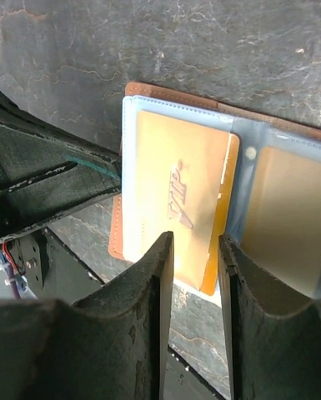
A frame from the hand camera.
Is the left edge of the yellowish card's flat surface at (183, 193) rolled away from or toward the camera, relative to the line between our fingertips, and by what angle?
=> away by 34°
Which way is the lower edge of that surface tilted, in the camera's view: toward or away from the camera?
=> away
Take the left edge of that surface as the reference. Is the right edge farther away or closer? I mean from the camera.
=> closer
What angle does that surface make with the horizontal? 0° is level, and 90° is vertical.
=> 7°
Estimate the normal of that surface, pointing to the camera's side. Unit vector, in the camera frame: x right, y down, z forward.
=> [-0.64, 0.29, -0.71]
